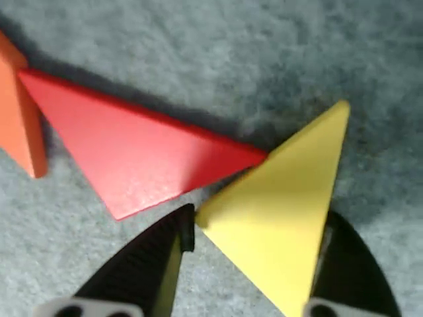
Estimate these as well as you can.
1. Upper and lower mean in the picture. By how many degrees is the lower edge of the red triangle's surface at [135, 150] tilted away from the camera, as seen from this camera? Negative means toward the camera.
23
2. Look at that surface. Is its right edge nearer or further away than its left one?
Nearer.
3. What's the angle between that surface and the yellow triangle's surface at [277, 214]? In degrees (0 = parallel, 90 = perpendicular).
2°.
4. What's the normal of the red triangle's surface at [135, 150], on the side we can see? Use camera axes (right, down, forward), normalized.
[-0.20, 0.37, -0.91]
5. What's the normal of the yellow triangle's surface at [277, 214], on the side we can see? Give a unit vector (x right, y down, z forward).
[-0.24, 0.36, -0.90]
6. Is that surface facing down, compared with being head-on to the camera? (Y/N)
Y
